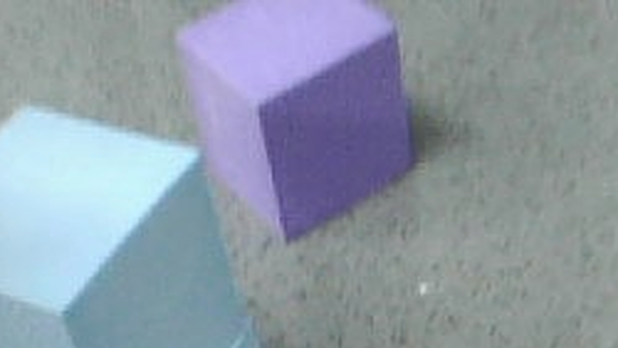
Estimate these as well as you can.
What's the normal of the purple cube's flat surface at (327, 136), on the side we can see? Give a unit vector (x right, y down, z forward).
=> (0.56, 0.42, -0.72)
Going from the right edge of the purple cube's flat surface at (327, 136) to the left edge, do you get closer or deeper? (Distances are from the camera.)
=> Closer
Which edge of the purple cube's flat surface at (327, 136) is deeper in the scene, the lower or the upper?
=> Lower
